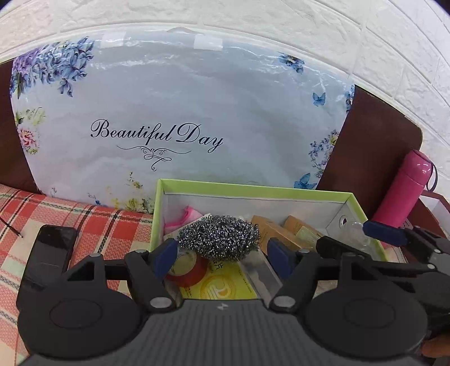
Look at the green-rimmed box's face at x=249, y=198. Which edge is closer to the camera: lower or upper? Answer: upper
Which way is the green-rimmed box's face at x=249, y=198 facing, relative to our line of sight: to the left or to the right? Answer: right
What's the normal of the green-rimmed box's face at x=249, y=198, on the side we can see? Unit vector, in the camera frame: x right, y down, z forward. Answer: [0.12, 0.54, -0.83]
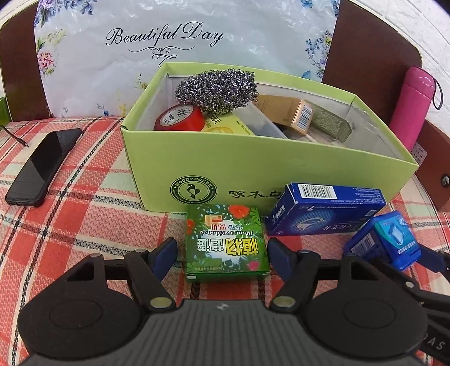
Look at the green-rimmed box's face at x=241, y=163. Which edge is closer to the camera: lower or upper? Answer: upper
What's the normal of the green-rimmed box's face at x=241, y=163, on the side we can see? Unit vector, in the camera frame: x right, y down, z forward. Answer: [0.05, 0.75, -0.66]
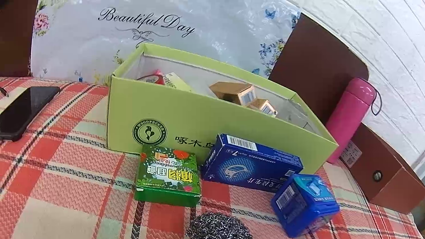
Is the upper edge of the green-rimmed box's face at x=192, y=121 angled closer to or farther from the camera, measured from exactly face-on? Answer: closer
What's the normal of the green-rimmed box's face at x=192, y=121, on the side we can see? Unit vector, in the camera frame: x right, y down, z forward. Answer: [0.09, 0.53, -0.84]
